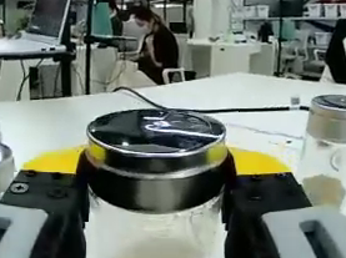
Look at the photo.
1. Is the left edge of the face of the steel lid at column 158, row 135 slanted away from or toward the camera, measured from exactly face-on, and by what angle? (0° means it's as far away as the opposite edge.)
Away from the camera by 2°.
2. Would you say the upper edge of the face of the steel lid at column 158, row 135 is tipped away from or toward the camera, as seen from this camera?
Away from the camera.
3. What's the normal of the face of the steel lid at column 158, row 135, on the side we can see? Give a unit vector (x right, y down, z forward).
[0.00, -0.91, -0.40]
